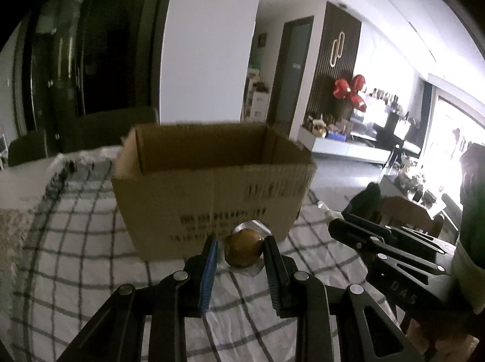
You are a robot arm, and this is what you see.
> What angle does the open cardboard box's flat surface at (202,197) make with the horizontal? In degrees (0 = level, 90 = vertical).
89 degrees
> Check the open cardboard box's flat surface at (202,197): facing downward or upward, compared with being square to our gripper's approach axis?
Down
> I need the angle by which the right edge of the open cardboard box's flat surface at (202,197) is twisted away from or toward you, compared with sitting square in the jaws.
Away by 17 degrees
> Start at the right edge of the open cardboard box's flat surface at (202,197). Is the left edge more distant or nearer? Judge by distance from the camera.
Nearer
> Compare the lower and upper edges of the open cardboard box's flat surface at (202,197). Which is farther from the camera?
Lower
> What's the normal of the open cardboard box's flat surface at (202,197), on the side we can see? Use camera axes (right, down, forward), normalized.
x=0.30, y=0.59, z=-0.75
